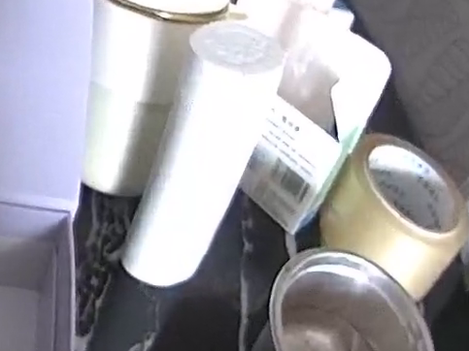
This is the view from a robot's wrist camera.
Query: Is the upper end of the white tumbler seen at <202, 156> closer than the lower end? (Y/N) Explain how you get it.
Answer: Ends: upper <248, 25>; lower <145, 282>
Axis, lower to upper (right, down, forward): (0.36, -0.74, -0.57)
Result: Y
